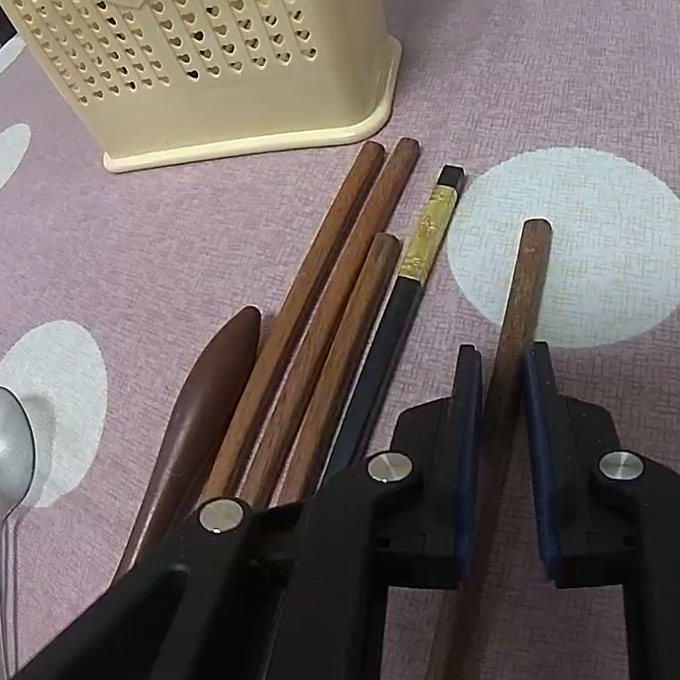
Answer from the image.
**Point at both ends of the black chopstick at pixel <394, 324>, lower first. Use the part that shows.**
<338, 482> and <455, 166>

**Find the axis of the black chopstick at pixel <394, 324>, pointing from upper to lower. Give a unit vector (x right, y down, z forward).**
(-0.37, 0.88, -0.29)

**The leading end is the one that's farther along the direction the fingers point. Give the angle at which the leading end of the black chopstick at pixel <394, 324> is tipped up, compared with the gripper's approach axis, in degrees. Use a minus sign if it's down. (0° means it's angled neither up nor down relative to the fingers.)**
40

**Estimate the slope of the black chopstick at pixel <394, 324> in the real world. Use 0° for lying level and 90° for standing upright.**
1°

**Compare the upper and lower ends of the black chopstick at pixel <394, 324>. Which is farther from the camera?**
the upper end

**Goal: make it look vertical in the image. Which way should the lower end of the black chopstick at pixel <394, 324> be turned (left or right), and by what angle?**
turn it right by 20°

